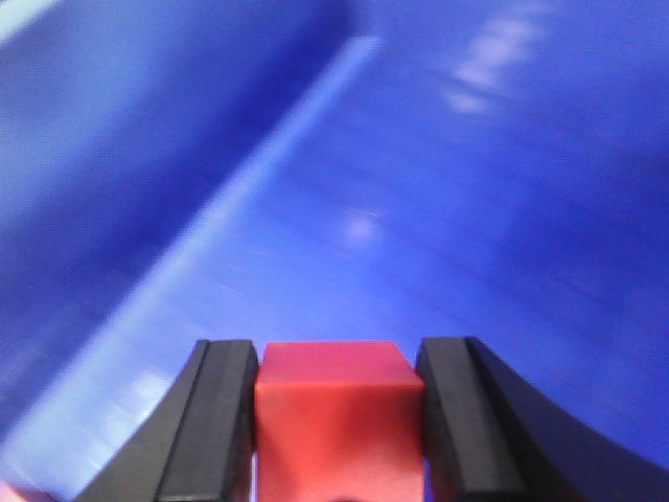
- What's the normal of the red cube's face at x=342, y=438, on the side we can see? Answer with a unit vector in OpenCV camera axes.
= (0.07, 0.21, -0.97)
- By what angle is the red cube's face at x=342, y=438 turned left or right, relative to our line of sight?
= Right by 5°
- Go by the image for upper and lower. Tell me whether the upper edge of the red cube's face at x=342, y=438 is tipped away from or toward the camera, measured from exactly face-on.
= Toward the camera
